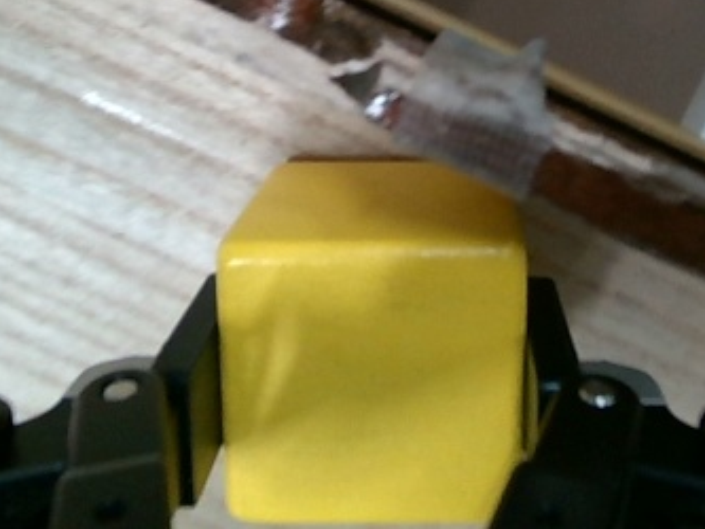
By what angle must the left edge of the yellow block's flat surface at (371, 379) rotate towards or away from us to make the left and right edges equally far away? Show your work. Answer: Normal (right, down, forward): [-0.07, 0.35, -0.94]
Result: Turn it towards us by 3 degrees
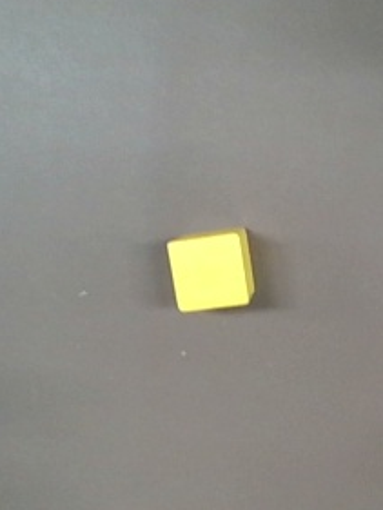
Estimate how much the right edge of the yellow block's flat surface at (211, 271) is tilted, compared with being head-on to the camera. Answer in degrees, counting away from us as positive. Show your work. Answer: Normal (right, down, forward): [-0.16, 0.10, -0.98]
Result: -8
